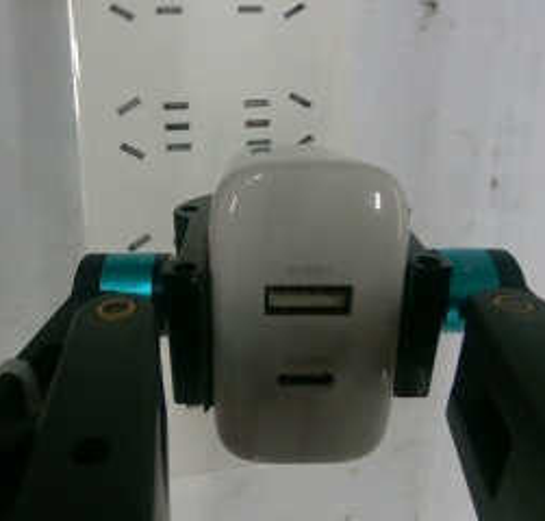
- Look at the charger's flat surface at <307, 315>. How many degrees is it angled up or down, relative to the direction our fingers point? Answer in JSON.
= {"direction": "up", "degrees": 2}
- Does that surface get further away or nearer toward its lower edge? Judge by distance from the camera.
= further away
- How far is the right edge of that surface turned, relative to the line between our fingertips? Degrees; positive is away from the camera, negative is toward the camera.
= -2
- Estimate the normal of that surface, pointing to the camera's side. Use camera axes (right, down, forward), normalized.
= x=0.03, y=0.28, z=-0.96
